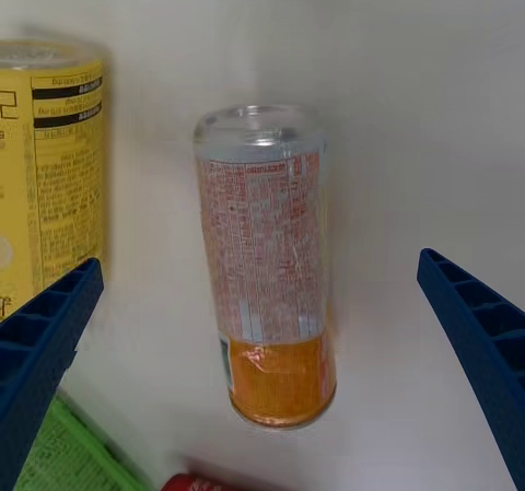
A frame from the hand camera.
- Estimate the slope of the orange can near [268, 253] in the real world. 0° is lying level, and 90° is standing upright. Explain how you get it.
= Ends: upper [253, 105]; lower [285, 427]
Axis, lower to upper (right, down, forward): x=-0.09, y=-0.86, z=-0.51
Up: x=-0.40, y=0.50, z=-0.77
Result: 0 deg
